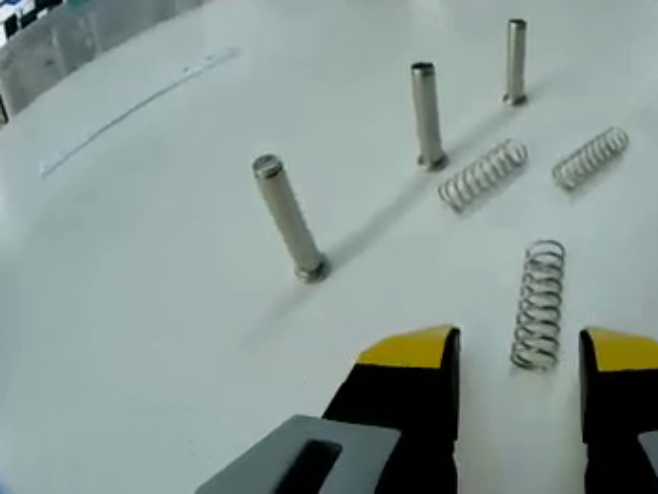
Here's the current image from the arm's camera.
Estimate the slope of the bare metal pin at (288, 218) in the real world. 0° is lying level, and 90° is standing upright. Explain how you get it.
Ends: upper (262, 155); lower (318, 280)
Axis, lower to upper (right, down, forward): [-0.29, -0.66, -0.69]
Up: [-0.28, -0.67, -0.69]
Result: 90°
